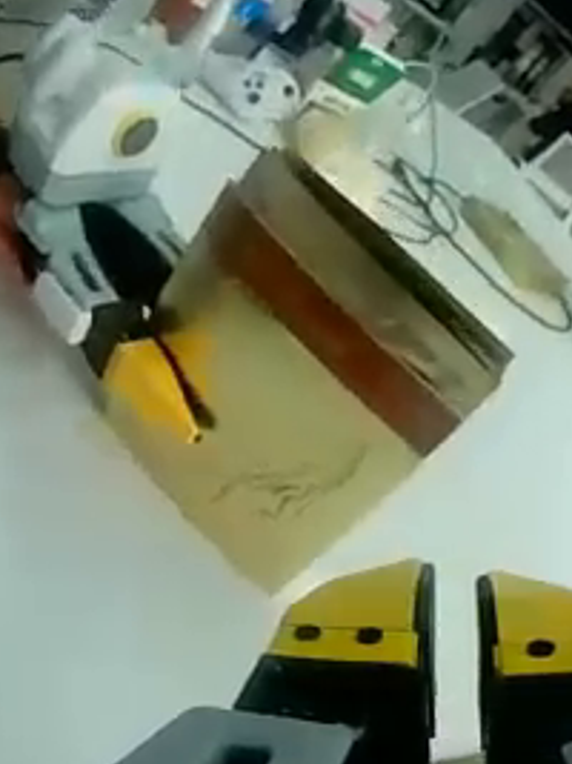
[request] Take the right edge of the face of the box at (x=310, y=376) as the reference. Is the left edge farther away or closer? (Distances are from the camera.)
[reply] farther away
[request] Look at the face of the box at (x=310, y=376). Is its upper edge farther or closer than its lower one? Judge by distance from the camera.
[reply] closer
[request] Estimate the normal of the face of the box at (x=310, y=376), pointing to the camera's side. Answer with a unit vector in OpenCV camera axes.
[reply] [-0.52, 0.34, -0.78]
